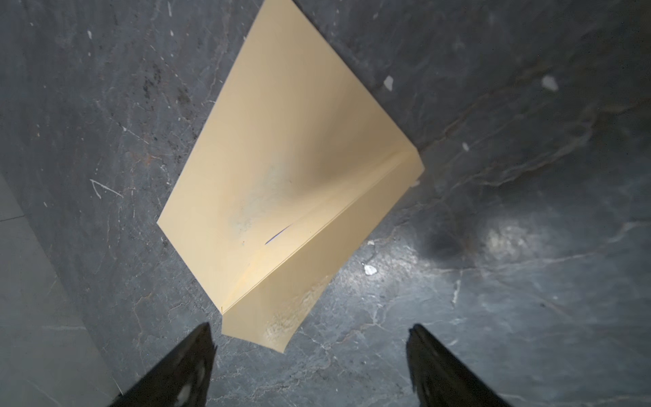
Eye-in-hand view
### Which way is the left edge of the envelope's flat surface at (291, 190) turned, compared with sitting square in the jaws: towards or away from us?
Away from us.

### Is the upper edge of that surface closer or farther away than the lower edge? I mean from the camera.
Closer.

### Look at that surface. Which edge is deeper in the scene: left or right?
The left edge.

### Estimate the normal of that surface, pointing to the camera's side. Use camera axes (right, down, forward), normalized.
(-0.39, 0.27, -0.88)

